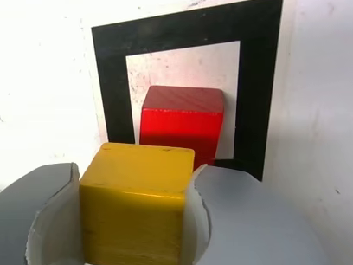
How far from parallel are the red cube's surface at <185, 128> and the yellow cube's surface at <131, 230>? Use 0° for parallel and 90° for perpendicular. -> 8 deg
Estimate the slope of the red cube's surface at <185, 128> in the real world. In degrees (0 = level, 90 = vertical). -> 4 deg
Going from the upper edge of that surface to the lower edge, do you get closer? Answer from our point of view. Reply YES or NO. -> NO
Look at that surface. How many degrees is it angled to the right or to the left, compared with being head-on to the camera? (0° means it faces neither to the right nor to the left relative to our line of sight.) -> 1 deg left
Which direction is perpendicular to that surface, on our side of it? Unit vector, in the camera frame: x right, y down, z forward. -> (-0.04, 0.34, -0.94)
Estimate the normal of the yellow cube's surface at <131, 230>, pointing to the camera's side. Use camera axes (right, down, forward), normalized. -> (-0.03, 0.21, -0.98)
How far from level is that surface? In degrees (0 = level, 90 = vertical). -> 11 deg
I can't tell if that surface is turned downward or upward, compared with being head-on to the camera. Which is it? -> down
